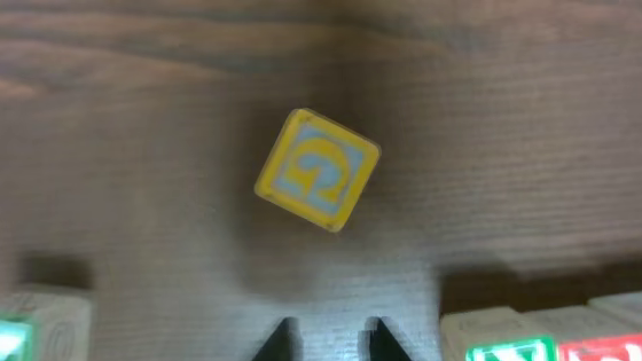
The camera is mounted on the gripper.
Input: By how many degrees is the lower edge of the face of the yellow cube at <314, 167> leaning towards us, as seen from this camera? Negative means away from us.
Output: 4
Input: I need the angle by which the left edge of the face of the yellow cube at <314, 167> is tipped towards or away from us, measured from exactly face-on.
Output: 3 degrees away from us
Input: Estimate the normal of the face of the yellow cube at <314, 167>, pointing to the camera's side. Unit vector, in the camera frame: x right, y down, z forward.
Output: [-0.03, -0.03, -1.00]
